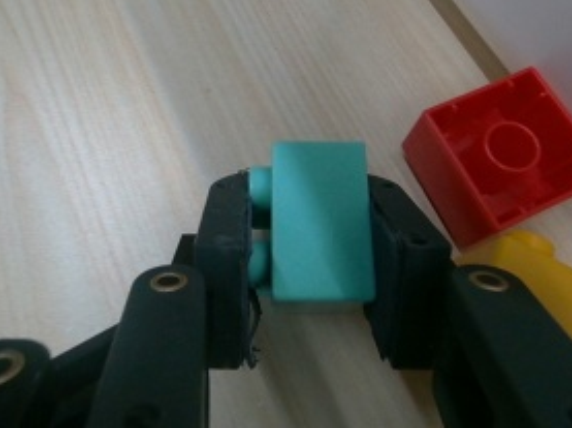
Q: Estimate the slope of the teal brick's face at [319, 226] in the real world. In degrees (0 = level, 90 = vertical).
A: 2 deg
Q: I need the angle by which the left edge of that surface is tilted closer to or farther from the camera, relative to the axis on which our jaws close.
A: farther by 2 deg
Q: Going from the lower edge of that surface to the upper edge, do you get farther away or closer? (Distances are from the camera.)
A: farther away
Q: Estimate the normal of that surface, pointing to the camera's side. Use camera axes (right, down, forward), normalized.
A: x=0.02, y=-0.29, z=-0.96
